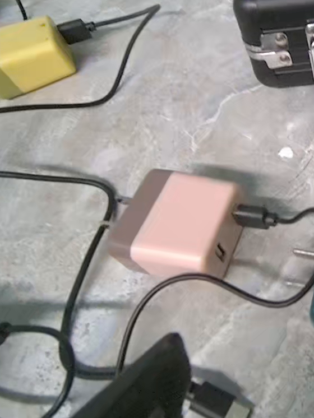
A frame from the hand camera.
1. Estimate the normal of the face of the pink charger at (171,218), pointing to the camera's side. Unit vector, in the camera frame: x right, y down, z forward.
x=-0.37, y=-0.48, z=-0.79
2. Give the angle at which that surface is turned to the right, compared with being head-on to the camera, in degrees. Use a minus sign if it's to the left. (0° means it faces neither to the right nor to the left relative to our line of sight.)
-23
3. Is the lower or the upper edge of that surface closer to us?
Lower.
